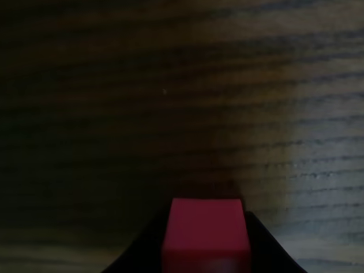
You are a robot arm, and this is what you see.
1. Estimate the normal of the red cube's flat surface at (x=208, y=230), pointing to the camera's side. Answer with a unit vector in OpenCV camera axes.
[0.02, -0.91, -0.41]
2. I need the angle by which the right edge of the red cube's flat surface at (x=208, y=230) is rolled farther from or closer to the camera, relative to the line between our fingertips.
Farther by 4°
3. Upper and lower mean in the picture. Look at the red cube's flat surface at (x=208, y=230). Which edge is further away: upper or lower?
Upper
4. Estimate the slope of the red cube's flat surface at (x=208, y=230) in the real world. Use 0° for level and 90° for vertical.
83°
